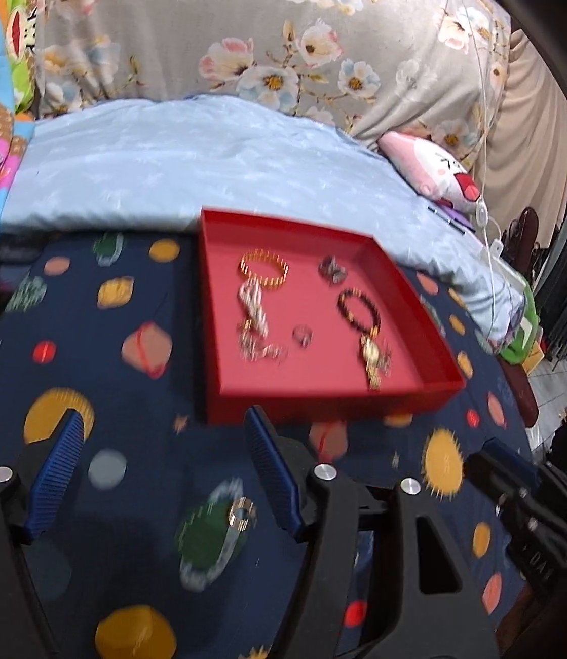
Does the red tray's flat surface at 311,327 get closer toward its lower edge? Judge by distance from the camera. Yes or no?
Yes
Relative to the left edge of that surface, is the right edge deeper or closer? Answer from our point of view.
Deeper
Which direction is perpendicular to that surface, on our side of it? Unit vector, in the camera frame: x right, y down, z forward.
x=0.32, y=-0.66, z=-0.68
